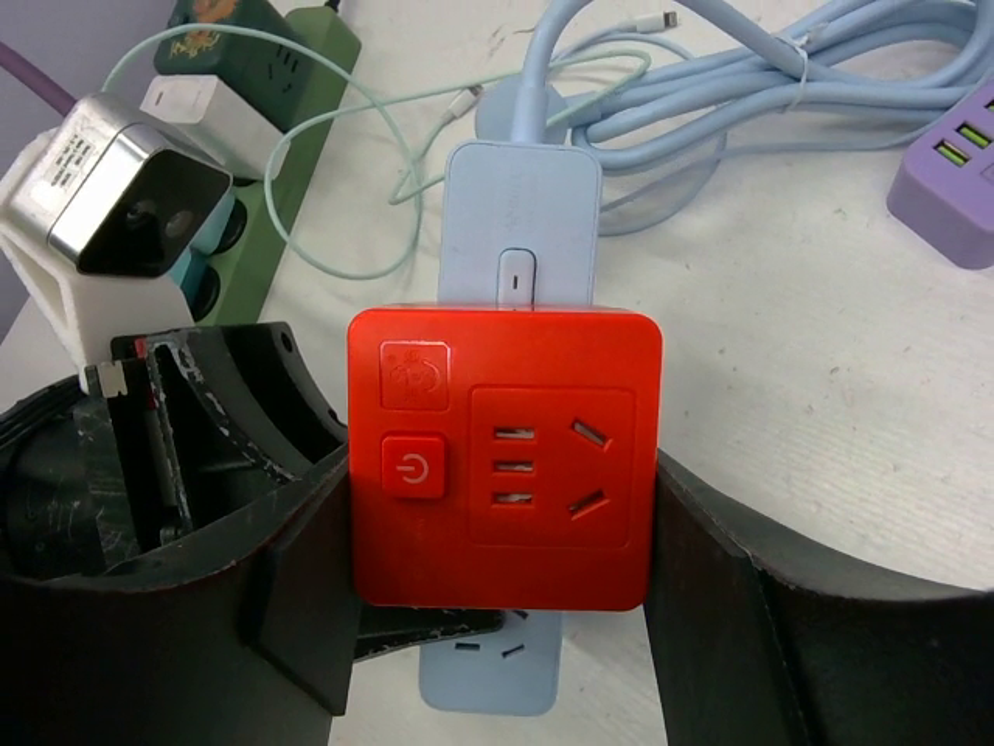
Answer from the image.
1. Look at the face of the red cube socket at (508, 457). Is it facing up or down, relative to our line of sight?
Down.
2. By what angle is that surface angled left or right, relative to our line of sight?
Left by 2°.
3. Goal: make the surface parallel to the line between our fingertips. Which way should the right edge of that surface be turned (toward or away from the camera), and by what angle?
Turn it away from the camera by 2°.
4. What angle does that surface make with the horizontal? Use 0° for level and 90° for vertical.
29°.
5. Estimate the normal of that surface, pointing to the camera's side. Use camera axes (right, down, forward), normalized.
[-0.05, 0.09, -0.99]
